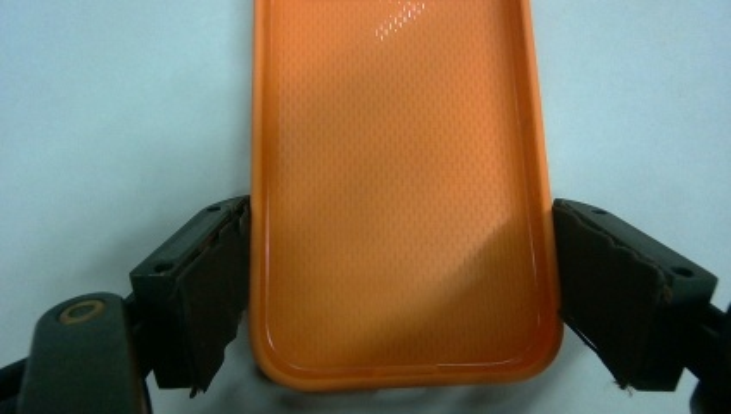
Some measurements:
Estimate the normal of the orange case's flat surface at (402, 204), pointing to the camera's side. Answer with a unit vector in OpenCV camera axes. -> [-0.01, -0.16, -0.99]
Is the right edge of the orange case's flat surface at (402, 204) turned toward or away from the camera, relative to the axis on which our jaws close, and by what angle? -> Toward the camera by 1 degree.
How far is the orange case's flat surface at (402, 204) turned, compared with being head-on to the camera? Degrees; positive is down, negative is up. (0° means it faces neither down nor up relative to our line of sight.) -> -9
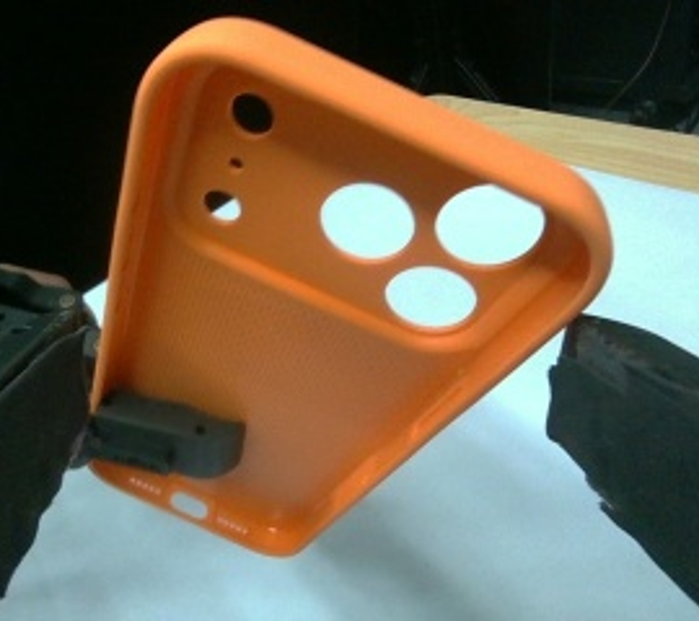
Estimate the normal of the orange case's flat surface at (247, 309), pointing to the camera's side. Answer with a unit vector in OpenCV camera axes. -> [-0.18, 0.63, -0.76]
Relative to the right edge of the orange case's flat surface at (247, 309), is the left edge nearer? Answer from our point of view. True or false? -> False.
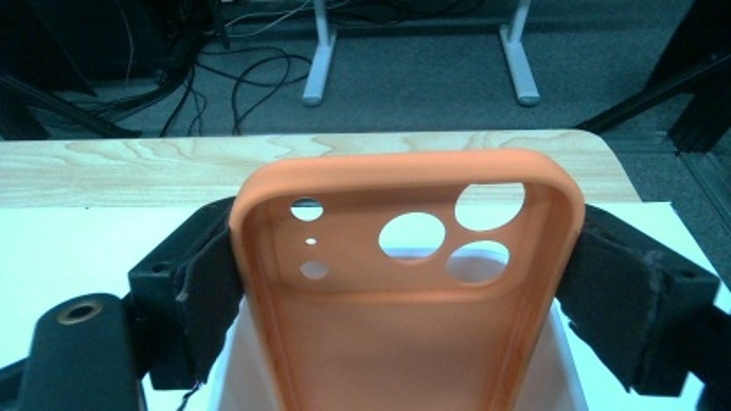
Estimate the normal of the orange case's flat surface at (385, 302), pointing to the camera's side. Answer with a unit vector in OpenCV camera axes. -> [0.00, 0.47, -0.88]
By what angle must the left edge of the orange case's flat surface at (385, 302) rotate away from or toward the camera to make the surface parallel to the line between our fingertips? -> Turn it toward the camera by 1 degree.
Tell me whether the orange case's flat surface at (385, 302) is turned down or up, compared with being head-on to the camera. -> Down.
